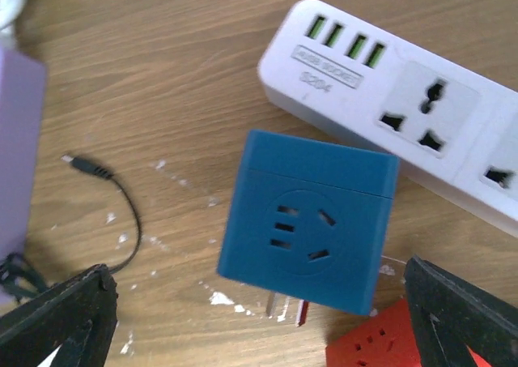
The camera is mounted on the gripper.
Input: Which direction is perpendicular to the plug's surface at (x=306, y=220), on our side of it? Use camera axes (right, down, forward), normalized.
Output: x=-0.18, y=-0.08, z=-0.98
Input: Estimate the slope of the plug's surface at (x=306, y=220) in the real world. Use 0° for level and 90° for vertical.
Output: 1°
